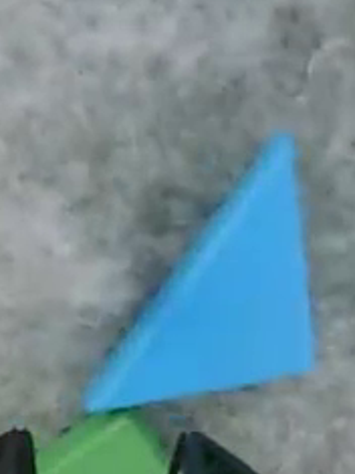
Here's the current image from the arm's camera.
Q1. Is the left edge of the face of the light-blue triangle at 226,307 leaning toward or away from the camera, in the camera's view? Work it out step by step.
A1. Normal (right, down, forward): x=0.14, y=0.27, z=-0.95
Result: Toward the camera.

